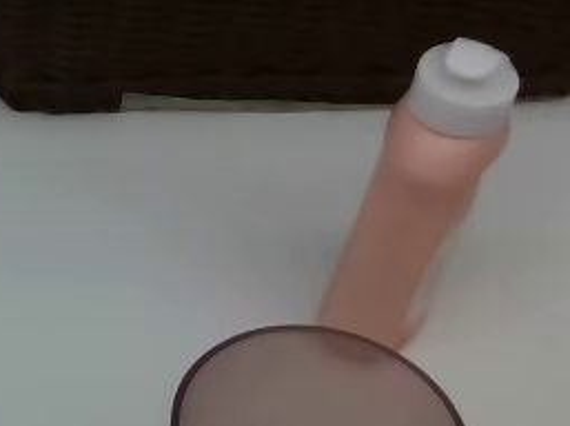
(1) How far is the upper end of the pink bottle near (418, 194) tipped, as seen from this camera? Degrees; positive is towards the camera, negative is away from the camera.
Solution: 42
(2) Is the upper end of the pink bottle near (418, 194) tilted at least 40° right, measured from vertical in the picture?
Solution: No.
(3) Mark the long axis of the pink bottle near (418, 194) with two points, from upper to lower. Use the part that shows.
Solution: (485, 44) and (354, 335)
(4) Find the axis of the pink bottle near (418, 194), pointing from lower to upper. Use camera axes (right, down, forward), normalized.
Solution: (0.22, -0.69, -0.69)
